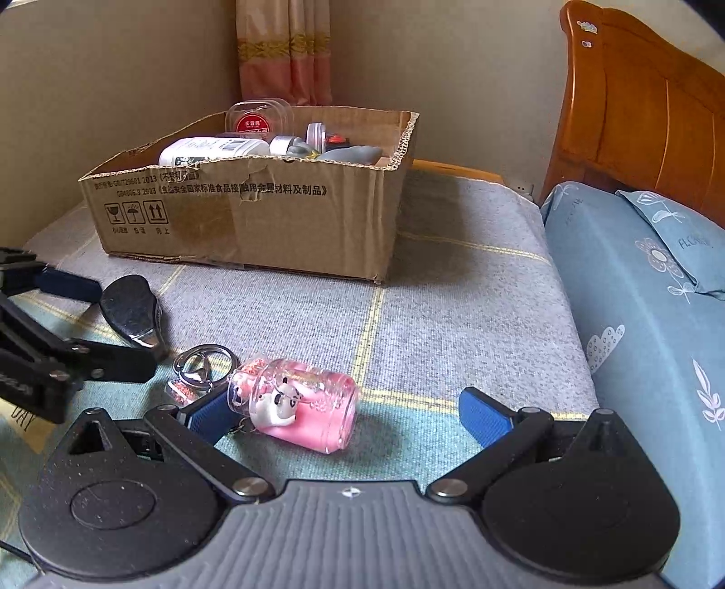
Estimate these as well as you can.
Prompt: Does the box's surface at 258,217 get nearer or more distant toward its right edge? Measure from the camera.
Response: Nearer

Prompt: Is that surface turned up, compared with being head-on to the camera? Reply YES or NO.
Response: NO

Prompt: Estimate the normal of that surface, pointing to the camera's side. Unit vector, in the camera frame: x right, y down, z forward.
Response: (-0.17, 0.63, -0.76)

